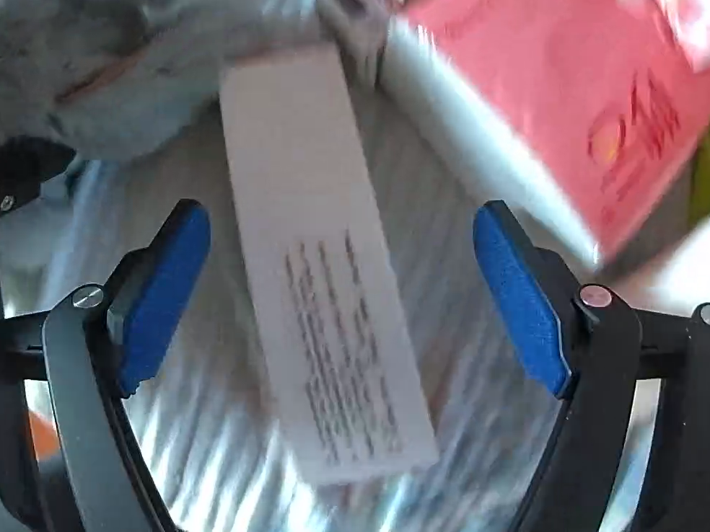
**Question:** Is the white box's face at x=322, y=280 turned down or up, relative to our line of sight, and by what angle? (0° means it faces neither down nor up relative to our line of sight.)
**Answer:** Down by 2°

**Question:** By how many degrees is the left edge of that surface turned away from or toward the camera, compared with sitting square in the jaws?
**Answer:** Away by 1°

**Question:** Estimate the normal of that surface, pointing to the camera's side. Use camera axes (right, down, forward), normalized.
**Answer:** (0.01, -0.01, -1.00)

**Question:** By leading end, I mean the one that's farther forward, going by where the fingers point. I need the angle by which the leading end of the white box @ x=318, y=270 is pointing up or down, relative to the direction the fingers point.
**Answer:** Up by 51°

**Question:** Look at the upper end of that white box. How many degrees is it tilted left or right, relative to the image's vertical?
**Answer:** Left by 13°

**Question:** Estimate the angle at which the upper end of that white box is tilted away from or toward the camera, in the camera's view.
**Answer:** Away by 1°

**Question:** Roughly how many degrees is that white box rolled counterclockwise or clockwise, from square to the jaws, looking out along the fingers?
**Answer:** Counterclockwise by 16°

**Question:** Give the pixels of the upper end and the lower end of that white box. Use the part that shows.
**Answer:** x=274, y=50 and x=372, y=482

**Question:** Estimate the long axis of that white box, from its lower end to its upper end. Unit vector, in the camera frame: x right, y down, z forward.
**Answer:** (-0.23, -0.97, 0.00)

